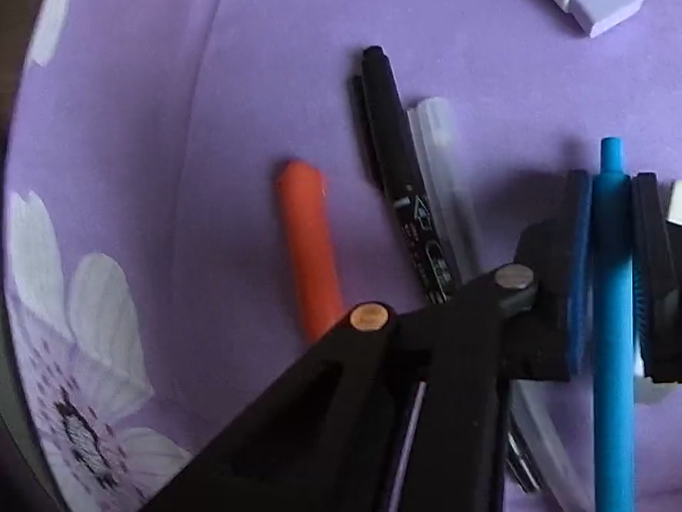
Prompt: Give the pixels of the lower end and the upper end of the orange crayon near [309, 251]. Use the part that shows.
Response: [329, 340] and [296, 159]

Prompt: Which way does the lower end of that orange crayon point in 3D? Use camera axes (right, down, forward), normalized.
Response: x=0.16, y=0.99, z=-0.05

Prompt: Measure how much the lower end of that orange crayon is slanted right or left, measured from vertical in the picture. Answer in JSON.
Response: {"direction": "right", "degrees": 10}

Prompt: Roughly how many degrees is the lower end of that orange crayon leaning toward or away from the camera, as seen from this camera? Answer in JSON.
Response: {"direction": "toward", "degrees": 4}

